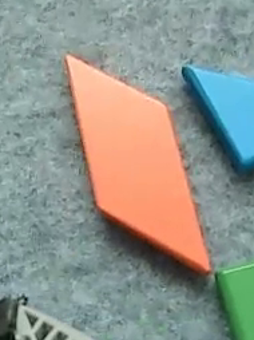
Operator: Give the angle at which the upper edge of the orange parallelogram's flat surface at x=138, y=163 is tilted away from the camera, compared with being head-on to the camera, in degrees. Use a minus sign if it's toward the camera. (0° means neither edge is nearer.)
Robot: 20
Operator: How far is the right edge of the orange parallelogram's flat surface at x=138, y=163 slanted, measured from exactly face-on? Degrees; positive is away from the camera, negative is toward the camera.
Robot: -2
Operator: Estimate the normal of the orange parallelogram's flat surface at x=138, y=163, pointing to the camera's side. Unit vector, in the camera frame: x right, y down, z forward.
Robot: (-0.05, -0.33, -0.94)
